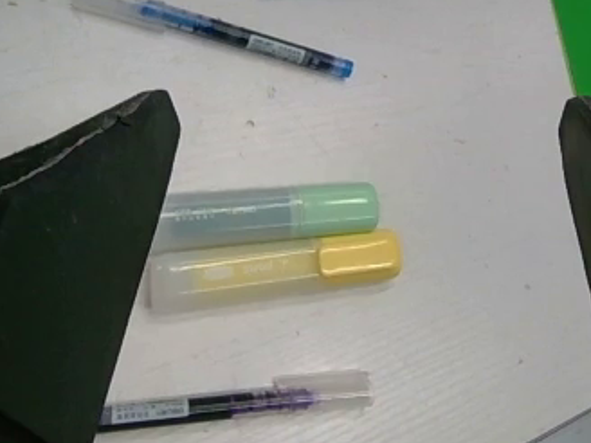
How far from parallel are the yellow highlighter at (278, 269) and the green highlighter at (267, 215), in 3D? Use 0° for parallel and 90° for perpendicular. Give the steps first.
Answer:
Ends: right (399, 253); left (149, 285)
Axis, left to right (right, down, forward): [0.97, -0.09, 0.22]
Other ends: right (378, 207); left (151, 223)
Other axis, left to right: [0.98, -0.06, 0.19]
Result: 2°
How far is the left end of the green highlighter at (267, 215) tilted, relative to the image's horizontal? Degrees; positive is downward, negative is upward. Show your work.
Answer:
Ends: left (151, 223); right (378, 207)
Result: 4
